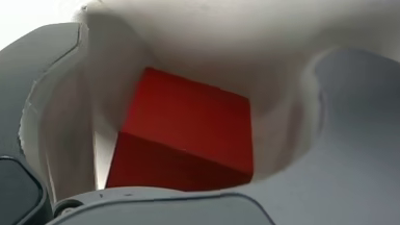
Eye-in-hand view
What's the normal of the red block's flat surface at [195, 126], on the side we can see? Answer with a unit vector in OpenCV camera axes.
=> x=0.30, y=-0.76, z=-0.58
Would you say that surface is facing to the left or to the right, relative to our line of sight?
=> Right.
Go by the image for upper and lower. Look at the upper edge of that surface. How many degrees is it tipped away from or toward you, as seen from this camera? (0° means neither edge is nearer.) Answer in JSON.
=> {"direction": "away", "degrees": 51}
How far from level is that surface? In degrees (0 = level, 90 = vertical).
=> 89°.
